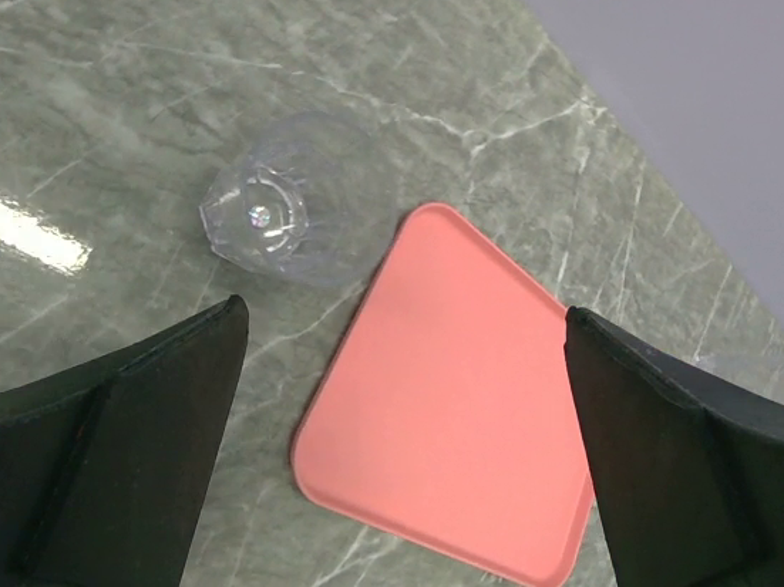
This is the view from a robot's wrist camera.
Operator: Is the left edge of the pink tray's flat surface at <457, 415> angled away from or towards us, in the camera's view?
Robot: towards us
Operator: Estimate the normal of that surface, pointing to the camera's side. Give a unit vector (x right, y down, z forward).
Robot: (0.57, 0.02, -0.82)
